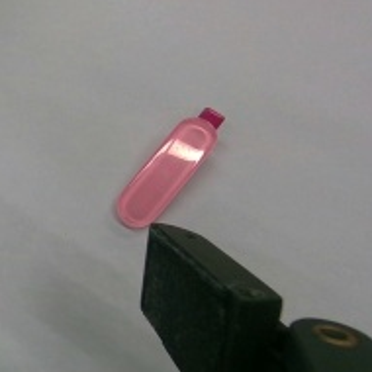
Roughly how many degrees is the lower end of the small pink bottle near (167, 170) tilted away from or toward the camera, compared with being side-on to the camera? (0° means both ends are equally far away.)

23° toward the camera

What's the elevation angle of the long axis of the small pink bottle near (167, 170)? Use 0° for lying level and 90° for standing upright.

10°

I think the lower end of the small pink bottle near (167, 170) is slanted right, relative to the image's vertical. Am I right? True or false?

false

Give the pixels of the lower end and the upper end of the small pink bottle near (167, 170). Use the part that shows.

(124, 224) and (214, 110)

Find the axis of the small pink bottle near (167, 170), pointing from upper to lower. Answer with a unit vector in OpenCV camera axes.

(-0.54, 0.75, -0.38)

